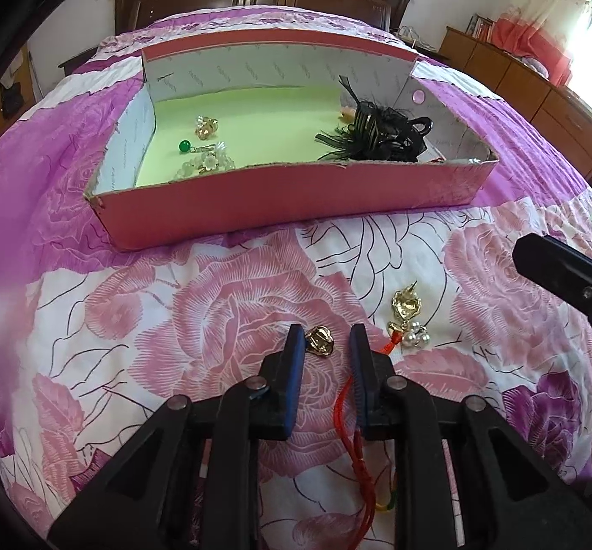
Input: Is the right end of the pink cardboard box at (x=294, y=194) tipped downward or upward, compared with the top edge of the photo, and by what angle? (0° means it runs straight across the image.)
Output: 7° upward.
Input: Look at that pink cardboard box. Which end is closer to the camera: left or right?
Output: The left end.
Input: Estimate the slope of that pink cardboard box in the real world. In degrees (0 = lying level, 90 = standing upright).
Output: 0°.
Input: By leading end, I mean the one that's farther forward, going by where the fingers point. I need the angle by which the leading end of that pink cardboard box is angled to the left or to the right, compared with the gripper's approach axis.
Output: 71° to the right.
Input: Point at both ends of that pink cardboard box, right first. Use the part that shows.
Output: (x=499, y=188) and (x=94, y=234)
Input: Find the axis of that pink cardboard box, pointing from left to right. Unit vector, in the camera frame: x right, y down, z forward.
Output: [0.97, -0.18, 0.18]
